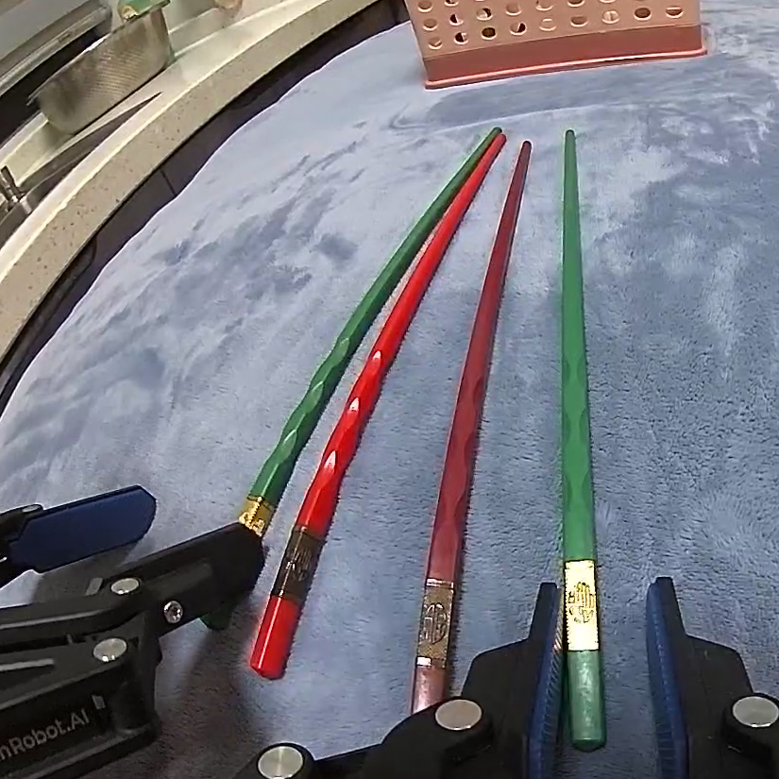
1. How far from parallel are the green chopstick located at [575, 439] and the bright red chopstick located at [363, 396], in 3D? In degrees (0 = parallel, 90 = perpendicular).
12°
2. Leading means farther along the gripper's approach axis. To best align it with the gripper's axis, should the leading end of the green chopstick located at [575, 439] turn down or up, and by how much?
Turn it 42° down
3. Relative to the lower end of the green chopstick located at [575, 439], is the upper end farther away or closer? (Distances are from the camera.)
Farther away
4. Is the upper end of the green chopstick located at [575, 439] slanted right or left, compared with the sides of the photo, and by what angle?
2° left
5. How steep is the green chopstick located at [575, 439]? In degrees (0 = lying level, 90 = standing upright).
0°
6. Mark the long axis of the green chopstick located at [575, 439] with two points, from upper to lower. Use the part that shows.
[570, 130] and [588, 749]
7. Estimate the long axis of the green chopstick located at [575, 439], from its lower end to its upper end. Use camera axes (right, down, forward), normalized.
x=0.17, y=-0.77, z=0.62
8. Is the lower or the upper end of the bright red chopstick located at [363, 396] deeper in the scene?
Upper
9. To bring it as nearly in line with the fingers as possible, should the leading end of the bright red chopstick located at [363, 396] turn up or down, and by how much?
Turn it 44° down
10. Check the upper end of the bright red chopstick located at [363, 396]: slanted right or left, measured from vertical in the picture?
Right
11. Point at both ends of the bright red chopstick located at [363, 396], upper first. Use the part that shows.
[503, 133] and [264, 677]
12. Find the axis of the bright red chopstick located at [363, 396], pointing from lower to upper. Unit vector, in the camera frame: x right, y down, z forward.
x=0.34, y=-0.79, z=0.51
